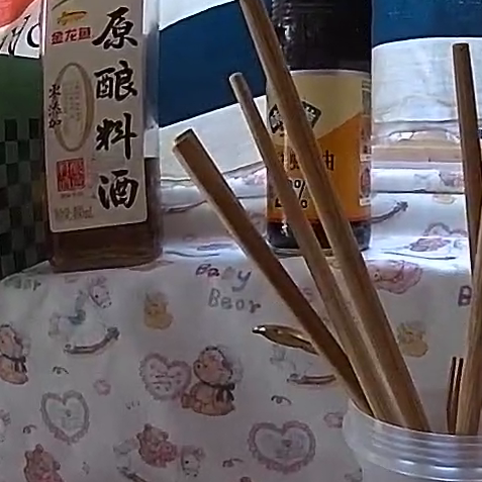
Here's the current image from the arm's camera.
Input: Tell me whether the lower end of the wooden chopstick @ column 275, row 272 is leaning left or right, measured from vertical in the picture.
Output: right
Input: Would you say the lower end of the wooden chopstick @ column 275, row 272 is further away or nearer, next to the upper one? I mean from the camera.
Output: further away
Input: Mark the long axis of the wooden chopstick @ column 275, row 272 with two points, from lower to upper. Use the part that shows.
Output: column 375, row 409 and column 178, row 135
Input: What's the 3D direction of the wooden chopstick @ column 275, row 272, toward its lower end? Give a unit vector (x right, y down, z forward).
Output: [0.58, 0.81, 0.08]
